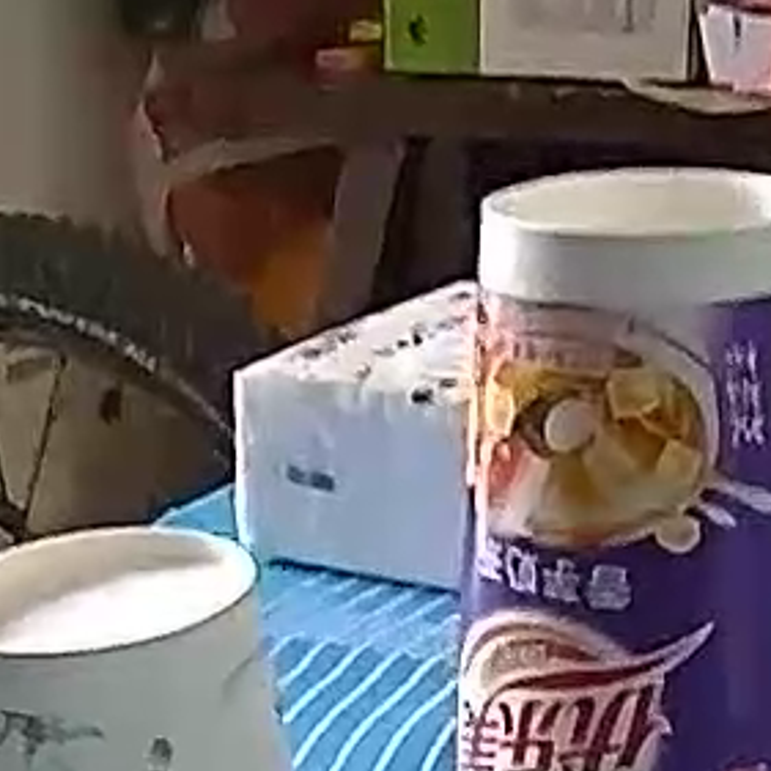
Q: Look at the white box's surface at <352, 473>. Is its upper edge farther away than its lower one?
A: Nope.
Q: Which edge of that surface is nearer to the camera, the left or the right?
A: Right.
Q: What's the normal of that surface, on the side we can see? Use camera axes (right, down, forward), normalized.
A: (-0.58, 0.22, -0.78)
